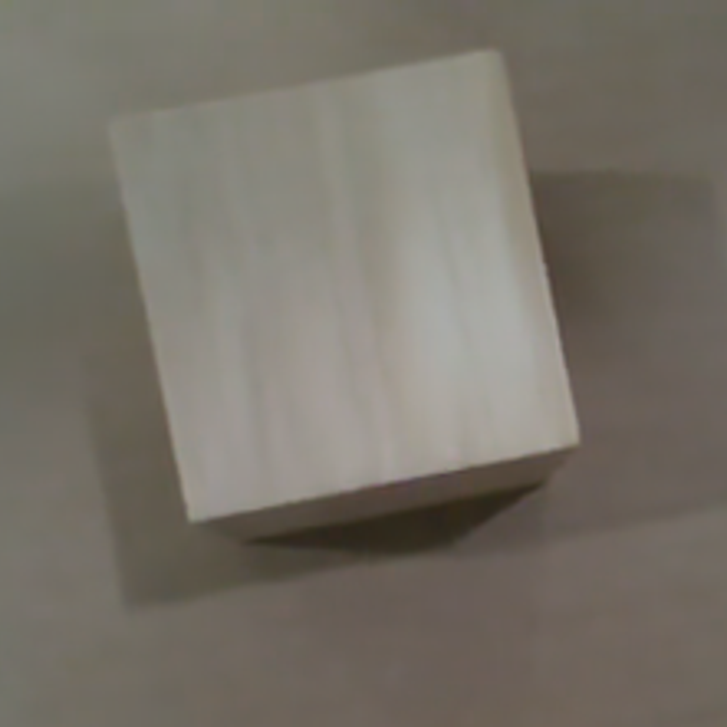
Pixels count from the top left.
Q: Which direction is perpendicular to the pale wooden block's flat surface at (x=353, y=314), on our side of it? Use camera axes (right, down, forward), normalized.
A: (-0.05, -0.17, -0.98)
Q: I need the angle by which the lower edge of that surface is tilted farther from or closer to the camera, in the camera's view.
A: 12° closer
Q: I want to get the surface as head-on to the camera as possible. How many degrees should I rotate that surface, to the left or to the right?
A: Turn it 3° right
